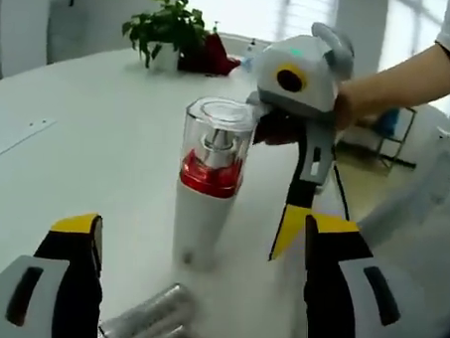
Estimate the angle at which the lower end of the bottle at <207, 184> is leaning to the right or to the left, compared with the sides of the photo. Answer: 12° to the left.
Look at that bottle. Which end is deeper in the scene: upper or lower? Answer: The lower end.
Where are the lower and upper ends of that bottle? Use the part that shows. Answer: <188, 267> and <225, 98>
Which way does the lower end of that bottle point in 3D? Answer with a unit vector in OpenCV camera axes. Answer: x=-0.20, y=0.80, z=0.56
